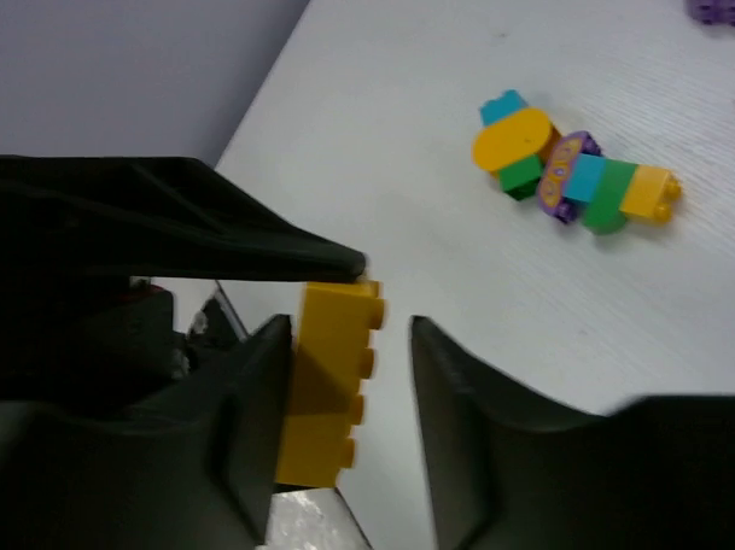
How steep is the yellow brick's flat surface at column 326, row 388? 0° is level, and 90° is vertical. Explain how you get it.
Normal (right, down, forward): x=0.05, y=0.28, z=-0.96
Up: x=-0.61, y=-0.14, z=-0.78
Result: 48 degrees.
